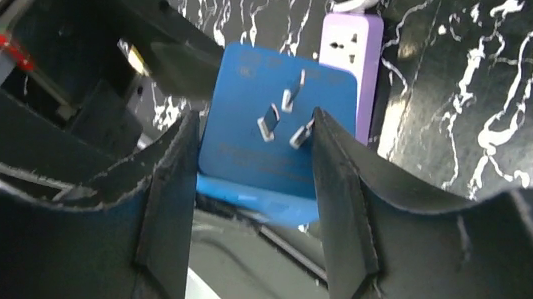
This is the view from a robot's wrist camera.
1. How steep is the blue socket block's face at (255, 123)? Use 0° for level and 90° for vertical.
59°.
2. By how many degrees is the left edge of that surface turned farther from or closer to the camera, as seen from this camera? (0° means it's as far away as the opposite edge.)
11° closer.
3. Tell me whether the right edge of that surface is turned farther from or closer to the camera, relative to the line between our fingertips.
Farther.
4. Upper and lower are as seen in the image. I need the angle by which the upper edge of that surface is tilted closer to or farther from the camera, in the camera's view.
24° farther.
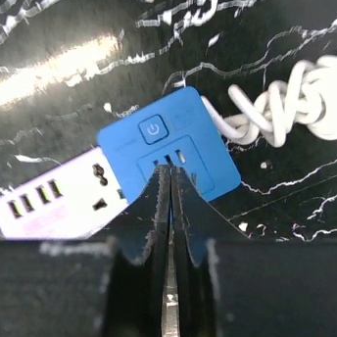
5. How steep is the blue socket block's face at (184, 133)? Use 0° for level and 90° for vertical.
4°.
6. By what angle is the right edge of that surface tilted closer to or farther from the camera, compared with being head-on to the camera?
1° closer.
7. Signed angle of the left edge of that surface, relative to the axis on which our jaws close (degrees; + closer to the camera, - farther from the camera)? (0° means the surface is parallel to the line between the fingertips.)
-2
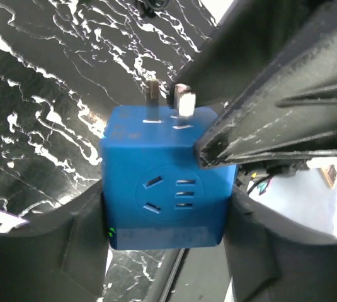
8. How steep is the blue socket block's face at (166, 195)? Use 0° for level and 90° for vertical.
45°.
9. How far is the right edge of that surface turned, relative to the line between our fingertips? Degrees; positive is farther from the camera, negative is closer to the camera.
6
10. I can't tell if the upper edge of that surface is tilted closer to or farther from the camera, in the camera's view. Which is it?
Closer.
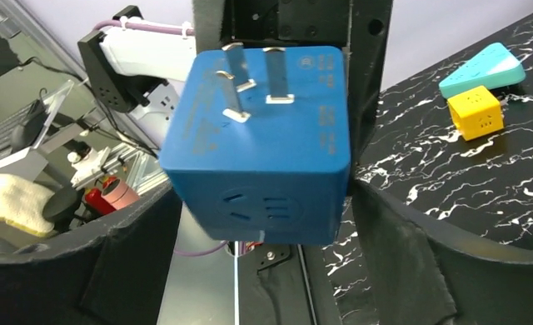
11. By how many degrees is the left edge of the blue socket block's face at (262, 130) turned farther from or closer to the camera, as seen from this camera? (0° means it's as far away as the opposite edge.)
9° farther.
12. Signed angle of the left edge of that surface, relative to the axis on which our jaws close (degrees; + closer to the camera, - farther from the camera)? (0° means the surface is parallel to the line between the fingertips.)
-5
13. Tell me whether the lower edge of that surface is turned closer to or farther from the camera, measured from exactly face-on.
Closer.
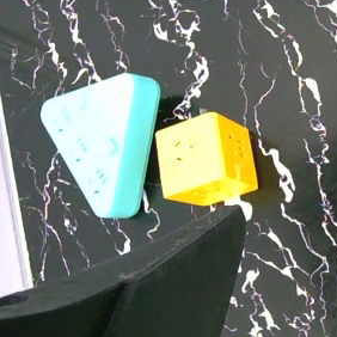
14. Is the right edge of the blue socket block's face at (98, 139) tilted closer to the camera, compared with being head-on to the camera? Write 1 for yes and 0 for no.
1
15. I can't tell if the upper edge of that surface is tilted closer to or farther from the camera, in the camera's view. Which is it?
Farther.
